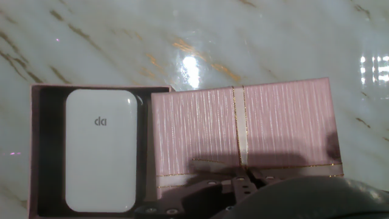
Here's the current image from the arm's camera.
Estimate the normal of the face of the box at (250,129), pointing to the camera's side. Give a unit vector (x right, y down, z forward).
[-0.08, -0.11, -0.99]
